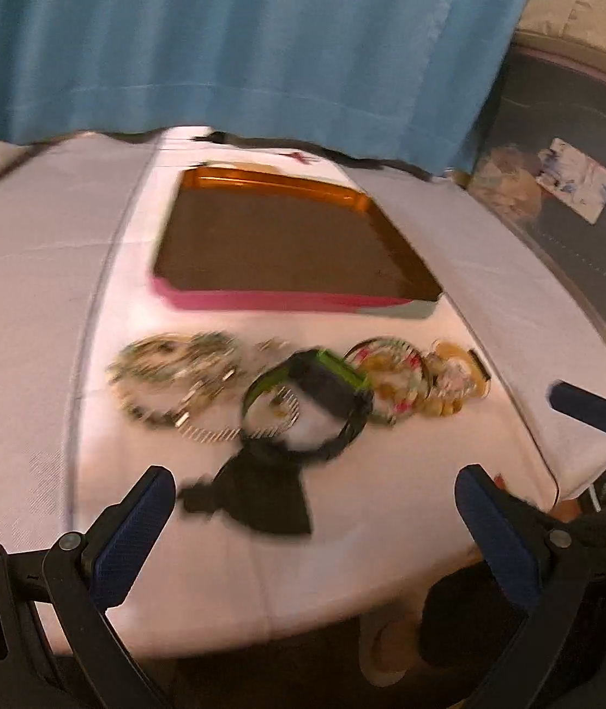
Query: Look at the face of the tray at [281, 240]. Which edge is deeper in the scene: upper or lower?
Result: The upper edge
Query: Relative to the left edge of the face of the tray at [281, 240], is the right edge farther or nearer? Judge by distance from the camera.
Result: Farther
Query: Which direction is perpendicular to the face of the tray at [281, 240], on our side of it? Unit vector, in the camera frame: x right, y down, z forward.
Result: [0.22, -0.65, -0.73]
